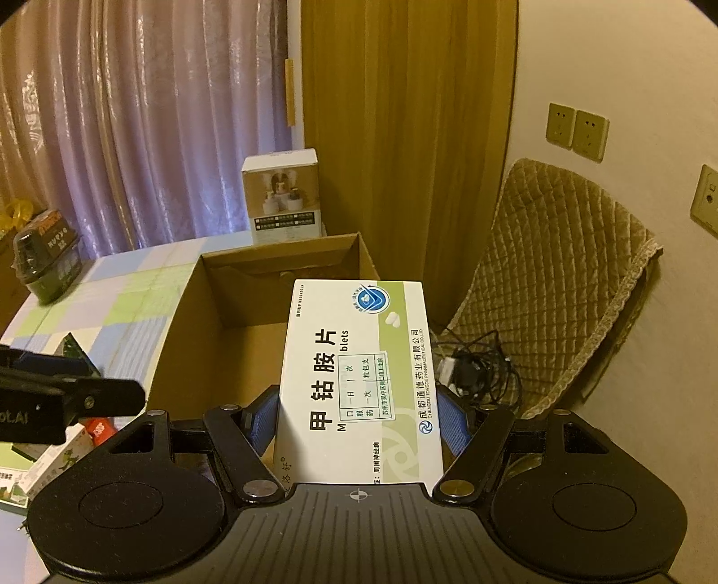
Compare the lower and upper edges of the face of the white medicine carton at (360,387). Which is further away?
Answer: Upper.
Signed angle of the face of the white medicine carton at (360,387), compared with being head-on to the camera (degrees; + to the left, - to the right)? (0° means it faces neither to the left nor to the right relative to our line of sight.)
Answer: -2
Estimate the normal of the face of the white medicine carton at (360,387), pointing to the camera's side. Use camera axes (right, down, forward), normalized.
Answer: [0.02, -0.64, -0.77]
